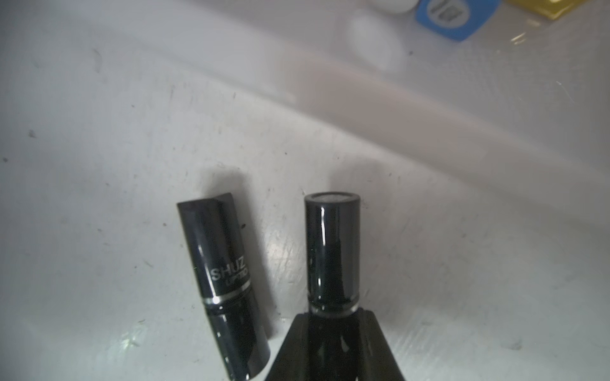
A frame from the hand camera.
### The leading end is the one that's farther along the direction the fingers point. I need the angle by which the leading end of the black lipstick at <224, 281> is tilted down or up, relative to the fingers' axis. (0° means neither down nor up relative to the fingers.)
up by 72°

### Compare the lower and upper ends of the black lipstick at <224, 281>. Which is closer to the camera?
the upper end

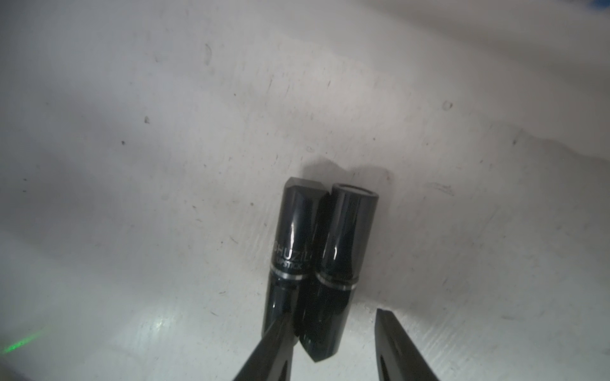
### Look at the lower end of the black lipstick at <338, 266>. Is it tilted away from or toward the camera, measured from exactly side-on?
away from the camera

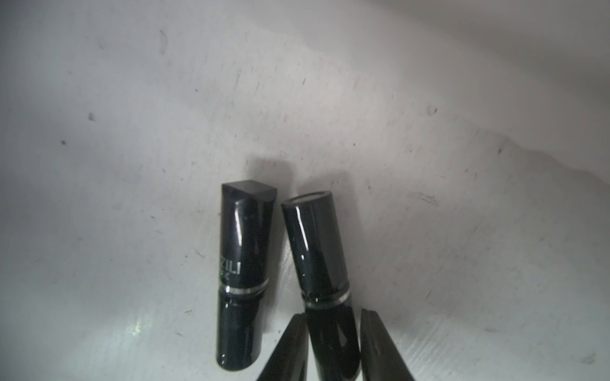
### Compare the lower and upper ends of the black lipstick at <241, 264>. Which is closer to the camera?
the upper end

